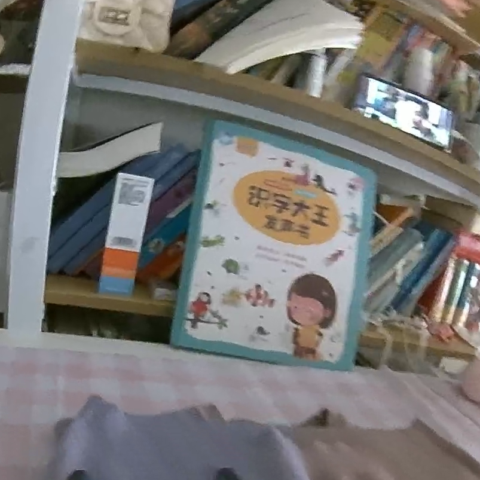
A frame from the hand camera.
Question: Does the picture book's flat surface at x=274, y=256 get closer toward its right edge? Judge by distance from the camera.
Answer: No.

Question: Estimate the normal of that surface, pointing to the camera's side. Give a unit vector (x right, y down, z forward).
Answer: [0.31, -0.15, -0.94]

